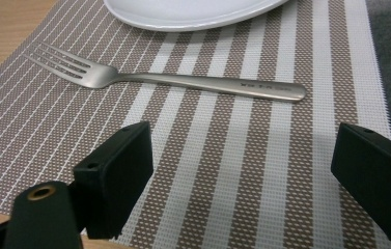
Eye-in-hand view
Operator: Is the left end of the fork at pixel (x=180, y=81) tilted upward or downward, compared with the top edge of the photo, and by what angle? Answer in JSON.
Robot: {"direction": "up", "degrees": 6}
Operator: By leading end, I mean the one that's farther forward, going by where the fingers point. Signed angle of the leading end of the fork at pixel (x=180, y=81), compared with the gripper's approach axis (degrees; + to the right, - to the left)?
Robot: -72
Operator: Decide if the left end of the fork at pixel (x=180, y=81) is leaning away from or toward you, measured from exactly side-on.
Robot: away
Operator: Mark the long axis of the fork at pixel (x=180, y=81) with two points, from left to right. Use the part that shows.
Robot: (x=24, y=66) and (x=305, y=93)
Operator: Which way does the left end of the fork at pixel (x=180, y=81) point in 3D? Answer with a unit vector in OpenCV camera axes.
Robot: x=-0.91, y=-0.14, z=0.38
